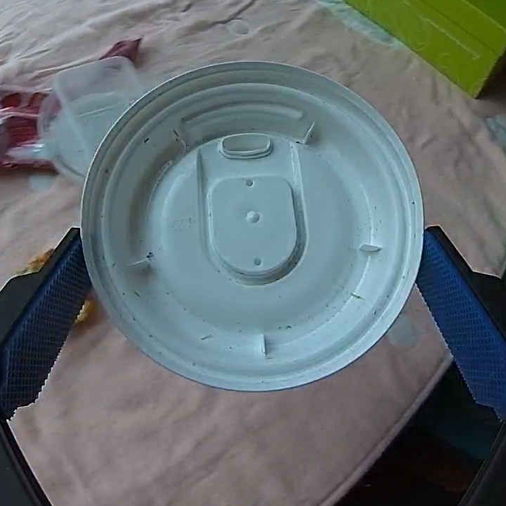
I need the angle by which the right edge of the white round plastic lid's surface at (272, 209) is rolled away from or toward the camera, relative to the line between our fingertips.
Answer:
0°.
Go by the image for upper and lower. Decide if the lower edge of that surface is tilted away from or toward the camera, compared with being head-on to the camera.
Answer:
Toward.
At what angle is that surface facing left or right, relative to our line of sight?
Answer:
Right by 4°.
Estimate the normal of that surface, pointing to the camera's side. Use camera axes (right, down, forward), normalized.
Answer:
x=0.02, y=-0.24, z=-0.97
